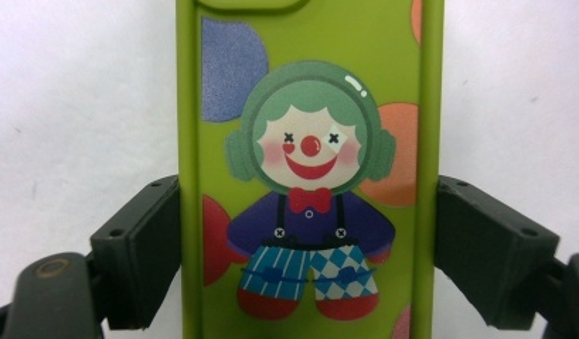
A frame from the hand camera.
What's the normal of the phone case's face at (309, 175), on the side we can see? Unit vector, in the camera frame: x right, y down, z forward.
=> x=0.03, y=0.08, z=-1.00
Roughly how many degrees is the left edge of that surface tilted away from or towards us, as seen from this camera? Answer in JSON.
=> {"direction": "towards", "degrees": 5}
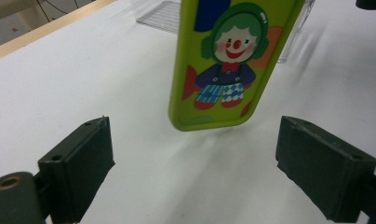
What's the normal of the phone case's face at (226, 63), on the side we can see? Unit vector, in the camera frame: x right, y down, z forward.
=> x=0.27, y=0.61, z=-0.75
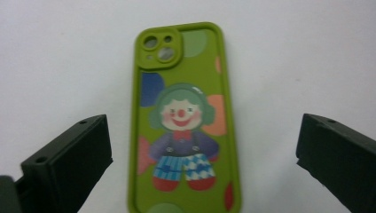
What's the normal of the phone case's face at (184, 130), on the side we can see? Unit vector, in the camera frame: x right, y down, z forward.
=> x=-0.12, y=-0.29, z=-0.95
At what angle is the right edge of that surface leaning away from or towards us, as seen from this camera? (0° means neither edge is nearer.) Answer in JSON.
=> {"direction": "towards", "degrees": 8}
